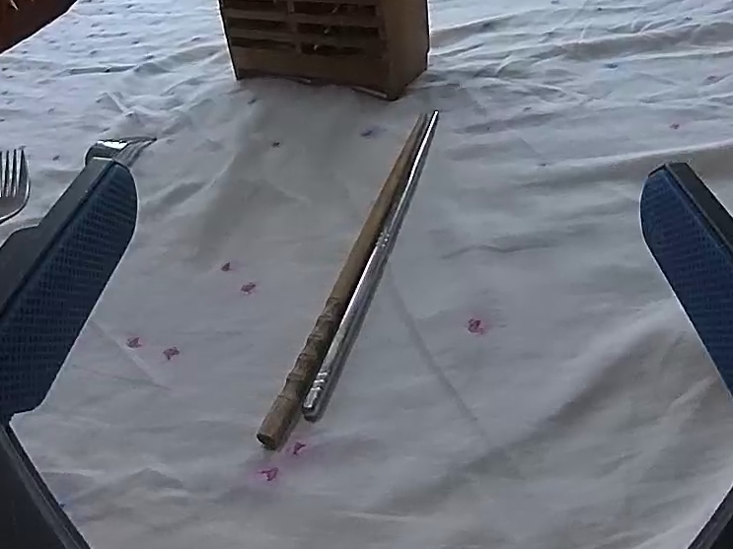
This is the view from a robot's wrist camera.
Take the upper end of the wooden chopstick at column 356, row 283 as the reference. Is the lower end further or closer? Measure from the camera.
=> Closer.
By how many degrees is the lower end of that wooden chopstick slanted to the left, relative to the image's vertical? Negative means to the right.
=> 25
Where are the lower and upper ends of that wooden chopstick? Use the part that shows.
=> column 274, row 451 and column 433, row 110
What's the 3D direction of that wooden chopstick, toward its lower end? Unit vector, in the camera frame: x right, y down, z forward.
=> x=-0.29, y=0.66, z=-0.69
